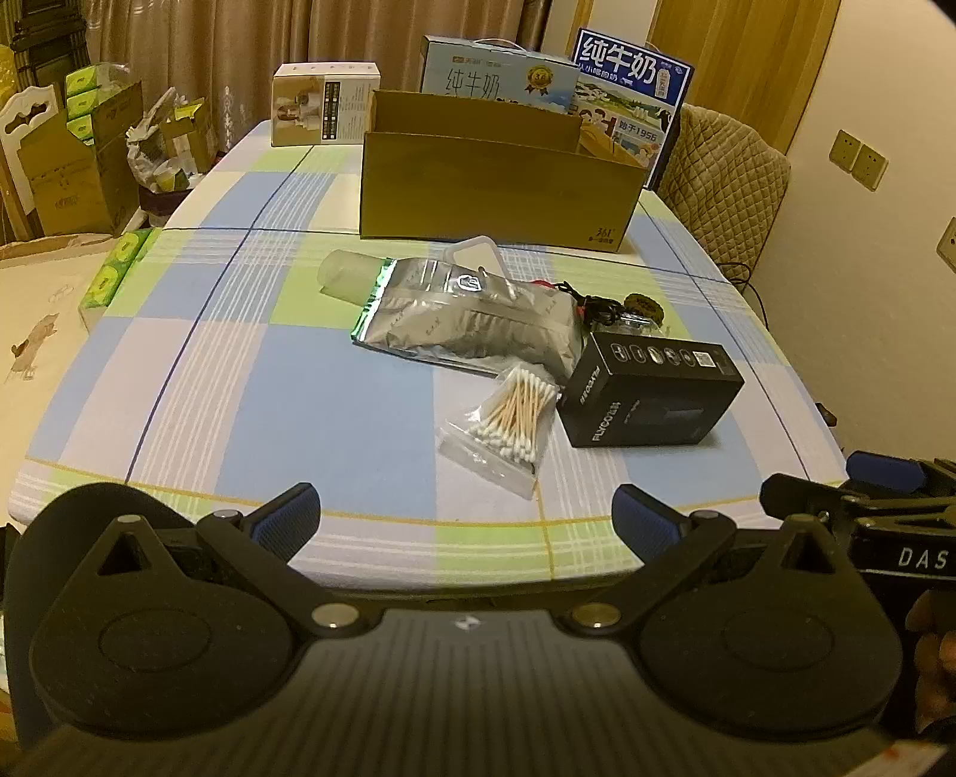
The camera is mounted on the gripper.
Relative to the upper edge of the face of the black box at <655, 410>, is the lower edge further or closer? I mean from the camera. Further
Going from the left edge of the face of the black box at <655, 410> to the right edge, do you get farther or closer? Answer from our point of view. Farther
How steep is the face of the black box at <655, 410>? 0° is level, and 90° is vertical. 86°
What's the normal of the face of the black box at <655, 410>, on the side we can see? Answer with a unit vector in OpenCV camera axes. (0.11, 0.71, -0.70)
